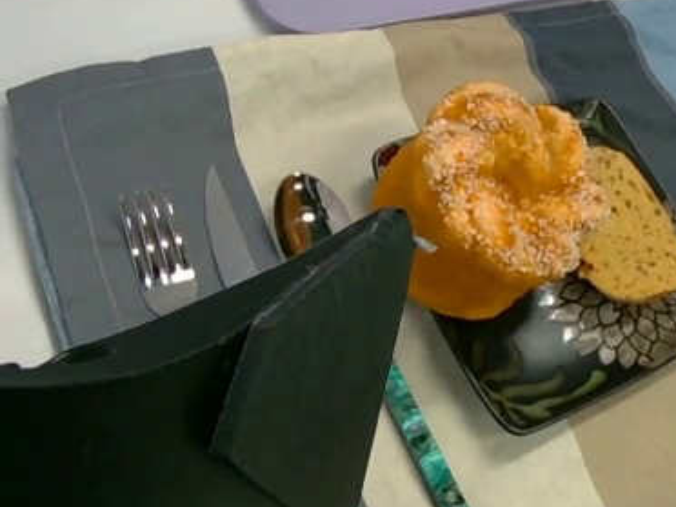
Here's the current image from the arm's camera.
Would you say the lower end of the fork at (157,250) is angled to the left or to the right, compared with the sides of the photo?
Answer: Right
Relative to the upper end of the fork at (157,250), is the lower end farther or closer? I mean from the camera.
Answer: Closer
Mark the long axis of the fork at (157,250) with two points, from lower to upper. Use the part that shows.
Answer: (177,310) and (138,190)
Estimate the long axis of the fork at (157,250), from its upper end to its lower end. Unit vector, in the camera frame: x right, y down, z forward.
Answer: x=0.37, y=0.87, z=-0.34
